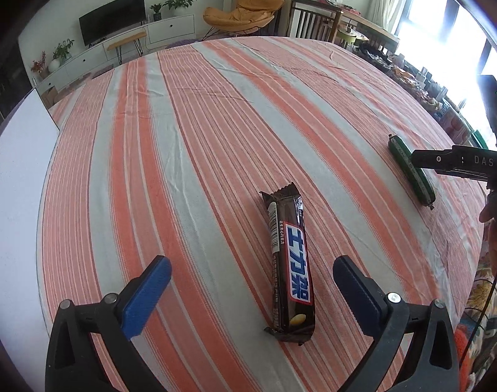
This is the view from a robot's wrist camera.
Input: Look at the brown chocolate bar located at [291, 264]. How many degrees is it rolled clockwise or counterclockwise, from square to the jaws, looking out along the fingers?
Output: Counterclockwise by 3 deg
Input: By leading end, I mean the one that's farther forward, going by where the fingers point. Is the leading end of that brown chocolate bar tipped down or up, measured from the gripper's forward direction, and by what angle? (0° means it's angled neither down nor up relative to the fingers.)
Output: Up by 46 deg
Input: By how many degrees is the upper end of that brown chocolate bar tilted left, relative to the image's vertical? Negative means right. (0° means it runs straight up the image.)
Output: 5
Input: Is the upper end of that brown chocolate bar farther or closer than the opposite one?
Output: Farther
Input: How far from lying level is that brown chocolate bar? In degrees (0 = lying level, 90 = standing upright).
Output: 1 deg
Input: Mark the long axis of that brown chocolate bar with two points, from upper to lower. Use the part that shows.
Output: [281, 183] and [296, 344]
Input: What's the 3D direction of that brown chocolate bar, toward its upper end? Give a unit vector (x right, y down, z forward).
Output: x=-0.03, y=-0.86, z=0.51
